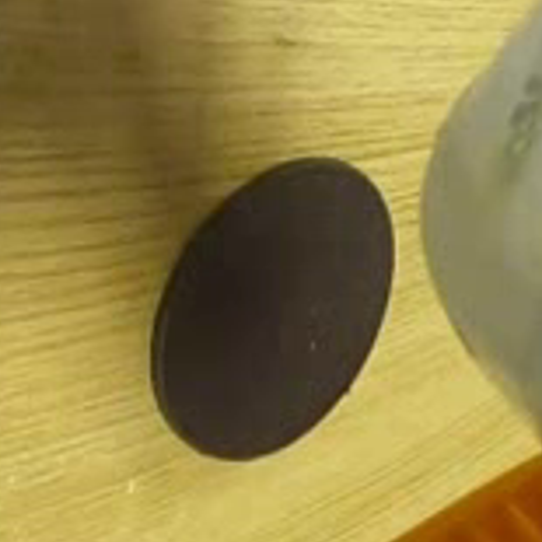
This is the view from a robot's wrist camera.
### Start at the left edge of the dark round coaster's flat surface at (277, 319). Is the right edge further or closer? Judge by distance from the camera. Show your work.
Normal (right, down, forward): [0.72, 0.38, -0.58]
Result: further

